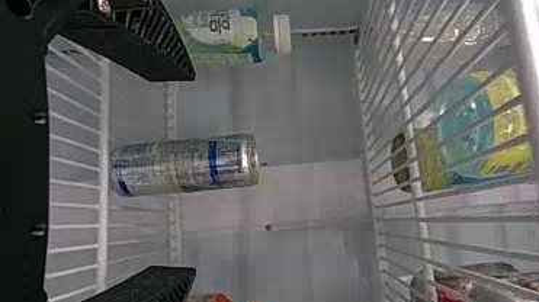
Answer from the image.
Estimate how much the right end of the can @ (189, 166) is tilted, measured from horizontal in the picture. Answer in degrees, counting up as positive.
5
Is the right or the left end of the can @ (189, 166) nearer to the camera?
right
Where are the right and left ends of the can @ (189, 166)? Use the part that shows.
(258, 159) and (109, 173)
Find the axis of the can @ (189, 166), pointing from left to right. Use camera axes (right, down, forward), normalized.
[0.99, -0.10, -0.07]
